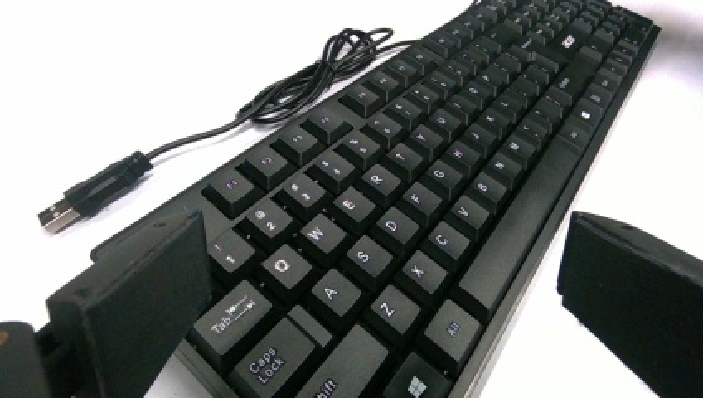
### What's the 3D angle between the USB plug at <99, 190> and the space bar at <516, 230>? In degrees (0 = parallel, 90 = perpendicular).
7 deg

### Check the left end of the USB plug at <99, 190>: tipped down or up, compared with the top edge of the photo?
Down

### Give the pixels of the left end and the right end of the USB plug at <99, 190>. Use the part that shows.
<45, 228> and <146, 157>

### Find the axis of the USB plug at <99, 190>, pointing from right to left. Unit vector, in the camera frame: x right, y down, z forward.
(-0.60, 0.65, -0.46)

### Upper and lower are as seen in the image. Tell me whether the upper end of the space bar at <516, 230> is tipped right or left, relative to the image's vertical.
Right

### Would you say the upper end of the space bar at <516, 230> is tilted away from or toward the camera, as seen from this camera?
Away

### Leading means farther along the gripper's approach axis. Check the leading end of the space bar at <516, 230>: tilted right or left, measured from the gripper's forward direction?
Right

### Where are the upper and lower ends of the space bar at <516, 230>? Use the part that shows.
<570, 141> and <466, 312>

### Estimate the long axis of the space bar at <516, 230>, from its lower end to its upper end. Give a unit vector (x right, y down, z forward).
(0.63, -0.56, 0.54)

